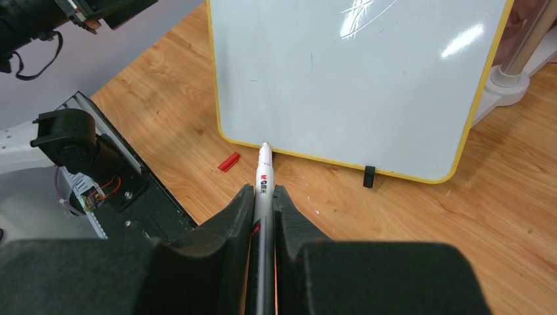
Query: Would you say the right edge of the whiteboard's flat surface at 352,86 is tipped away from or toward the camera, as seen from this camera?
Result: toward the camera
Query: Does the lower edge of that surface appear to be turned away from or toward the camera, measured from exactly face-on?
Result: away from the camera
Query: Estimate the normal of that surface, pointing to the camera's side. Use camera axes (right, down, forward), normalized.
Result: (-0.38, 0.44, -0.81)
